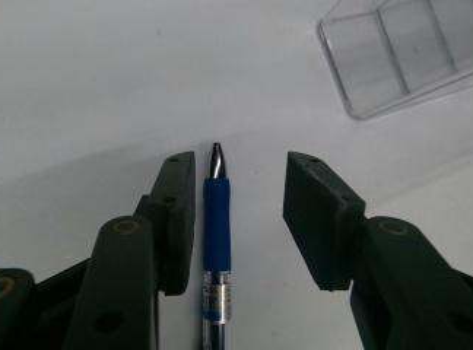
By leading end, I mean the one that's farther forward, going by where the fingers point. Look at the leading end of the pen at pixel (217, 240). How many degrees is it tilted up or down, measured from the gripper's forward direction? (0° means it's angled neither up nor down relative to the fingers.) Up by 65°.
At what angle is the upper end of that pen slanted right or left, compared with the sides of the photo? 0°.
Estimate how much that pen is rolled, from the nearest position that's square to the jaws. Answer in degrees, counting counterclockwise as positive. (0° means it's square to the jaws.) 0
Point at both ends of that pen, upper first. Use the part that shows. (217, 143) and (216, 349)
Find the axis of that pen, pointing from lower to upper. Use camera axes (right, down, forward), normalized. (0.00, -0.99, 0.13)
